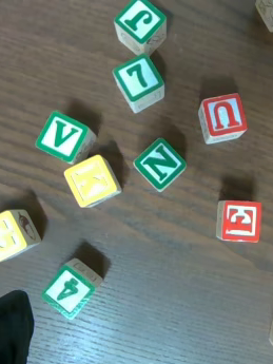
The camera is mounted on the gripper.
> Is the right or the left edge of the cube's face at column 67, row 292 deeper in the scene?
Left
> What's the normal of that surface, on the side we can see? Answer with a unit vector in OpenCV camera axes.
[-0.09, -0.08, -0.99]
